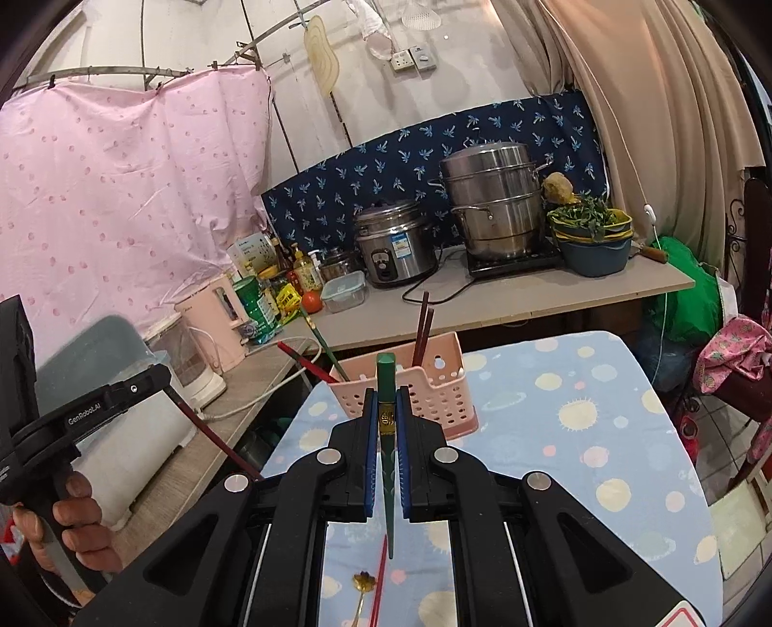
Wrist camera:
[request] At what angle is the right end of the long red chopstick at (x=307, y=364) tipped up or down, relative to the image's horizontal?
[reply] 35° down
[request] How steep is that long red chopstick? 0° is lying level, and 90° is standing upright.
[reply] 66°
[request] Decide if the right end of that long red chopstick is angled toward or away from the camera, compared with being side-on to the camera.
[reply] away from the camera
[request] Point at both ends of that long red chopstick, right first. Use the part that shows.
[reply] (x=337, y=385) and (x=277, y=342)
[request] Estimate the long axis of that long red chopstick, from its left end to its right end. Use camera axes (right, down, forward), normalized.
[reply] (0.60, 0.60, 0.53)
